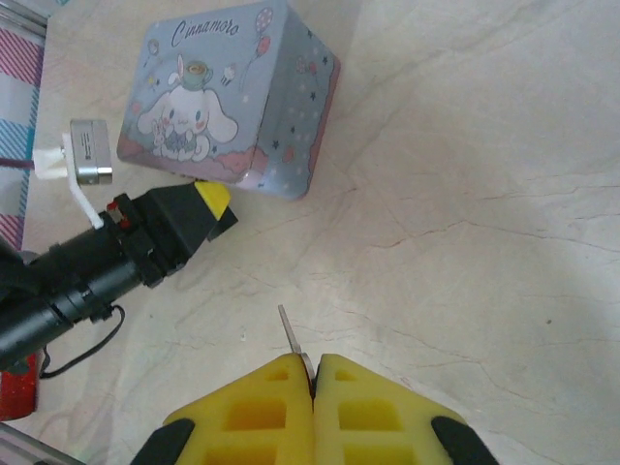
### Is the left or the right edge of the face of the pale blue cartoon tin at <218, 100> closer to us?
the right edge

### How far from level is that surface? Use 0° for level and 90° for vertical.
6°

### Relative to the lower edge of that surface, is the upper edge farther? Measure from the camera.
yes

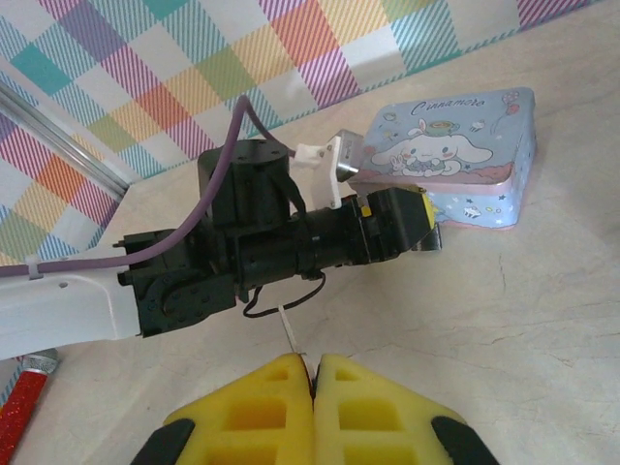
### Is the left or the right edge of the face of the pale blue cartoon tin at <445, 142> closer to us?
the right edge

